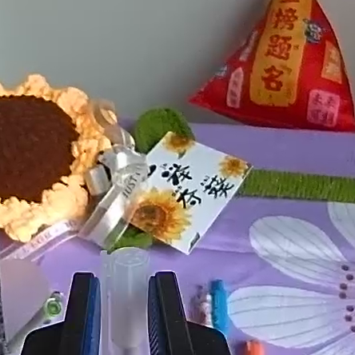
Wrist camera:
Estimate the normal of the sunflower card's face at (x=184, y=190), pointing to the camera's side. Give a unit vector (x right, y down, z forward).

(-0.02, -0.67, -0.74)

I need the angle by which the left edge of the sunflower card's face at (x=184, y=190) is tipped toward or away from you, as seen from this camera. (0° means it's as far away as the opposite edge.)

0 degrees

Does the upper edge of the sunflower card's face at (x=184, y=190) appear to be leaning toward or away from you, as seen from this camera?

away from me

